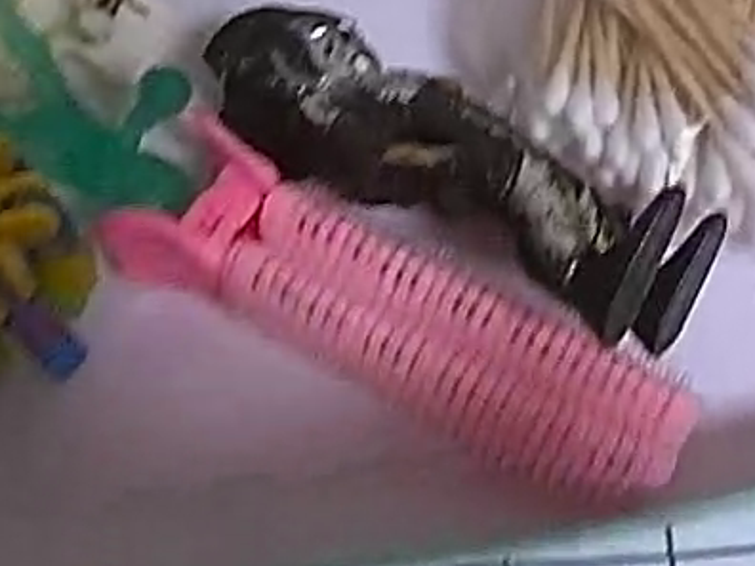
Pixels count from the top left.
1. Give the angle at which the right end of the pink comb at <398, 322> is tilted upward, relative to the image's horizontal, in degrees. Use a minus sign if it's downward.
-29
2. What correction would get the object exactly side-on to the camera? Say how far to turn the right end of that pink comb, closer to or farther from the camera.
Turn it farther from the camera by 13 degrees.
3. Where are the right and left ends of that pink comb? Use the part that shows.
<672, 472> and <127, 166>
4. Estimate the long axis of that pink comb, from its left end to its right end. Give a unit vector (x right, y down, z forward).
(0.85, 0.47, -0.24)
